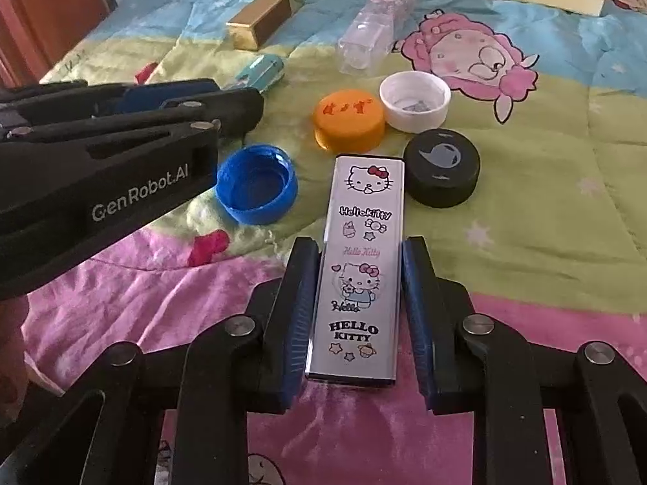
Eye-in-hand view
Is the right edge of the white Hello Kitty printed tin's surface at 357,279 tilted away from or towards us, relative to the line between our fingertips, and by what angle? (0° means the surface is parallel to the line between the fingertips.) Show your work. Normal (right, down, forward): [-0.07, -0.44, -0.90]
Line between the fingertips: [1.00, 0.01, -0.09]
Result: Away by 1°.
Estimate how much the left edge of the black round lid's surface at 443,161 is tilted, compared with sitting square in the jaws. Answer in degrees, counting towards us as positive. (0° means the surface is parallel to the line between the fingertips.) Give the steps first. Normal (right, down, forward): [-0.11, -0.44, -0.89]
Line between the fingertips: [1.00, 0.01, -0.09]
Result: -2
